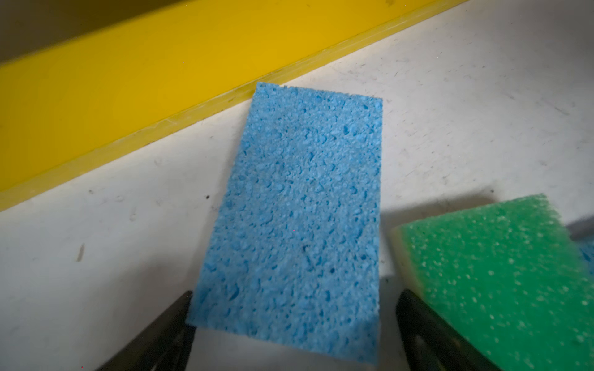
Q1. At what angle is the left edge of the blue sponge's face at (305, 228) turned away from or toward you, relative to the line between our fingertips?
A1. away by 1°

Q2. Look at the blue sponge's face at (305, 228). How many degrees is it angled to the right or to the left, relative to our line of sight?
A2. right by 2°

